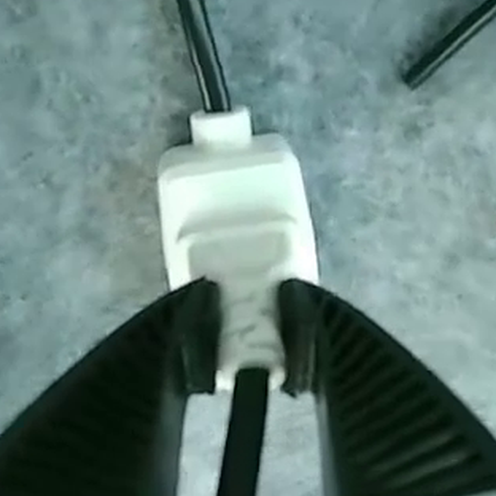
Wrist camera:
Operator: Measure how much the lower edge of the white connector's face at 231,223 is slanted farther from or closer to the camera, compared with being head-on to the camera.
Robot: 23 degrees farther
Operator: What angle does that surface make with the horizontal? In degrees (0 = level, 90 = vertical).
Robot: 5 degrees
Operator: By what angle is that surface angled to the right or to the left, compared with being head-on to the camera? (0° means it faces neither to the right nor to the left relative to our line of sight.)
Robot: 5 degrees left
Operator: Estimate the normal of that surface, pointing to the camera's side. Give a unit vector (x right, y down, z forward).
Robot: (-0.06, 0.41, -0.91)
